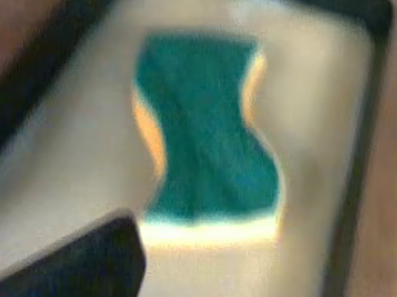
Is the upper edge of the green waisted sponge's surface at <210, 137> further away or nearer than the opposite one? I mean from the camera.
further away
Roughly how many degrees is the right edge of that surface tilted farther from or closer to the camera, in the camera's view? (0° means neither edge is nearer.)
2 deg closer
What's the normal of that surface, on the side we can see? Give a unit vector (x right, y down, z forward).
x=-0.04, y=-0.47, z=-0.88
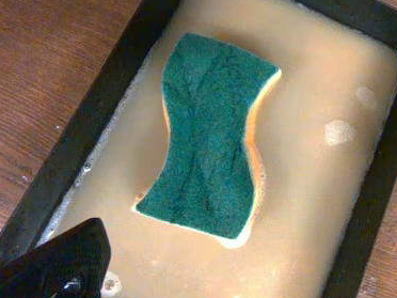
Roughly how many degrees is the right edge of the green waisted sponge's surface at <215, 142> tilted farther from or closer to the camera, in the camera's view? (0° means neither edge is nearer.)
4 deg closer
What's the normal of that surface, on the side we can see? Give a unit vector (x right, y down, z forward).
x=-0.11, y=-0.12, z=-0.99
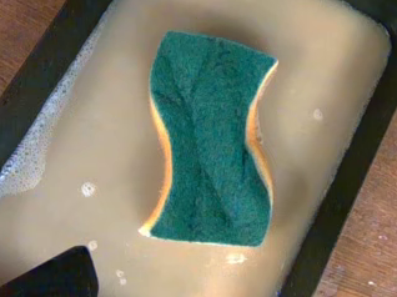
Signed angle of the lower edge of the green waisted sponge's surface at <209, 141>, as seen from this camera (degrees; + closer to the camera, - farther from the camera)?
5
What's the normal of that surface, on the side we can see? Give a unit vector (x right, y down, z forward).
x=-0.01, y=-0.07, z=-1.00
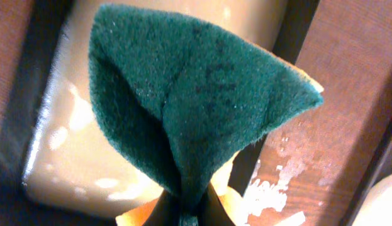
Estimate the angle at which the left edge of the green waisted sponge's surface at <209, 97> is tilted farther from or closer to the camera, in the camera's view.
8 deg closer
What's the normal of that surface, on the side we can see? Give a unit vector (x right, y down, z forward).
x=0.06, y=0.02, z=-1.00
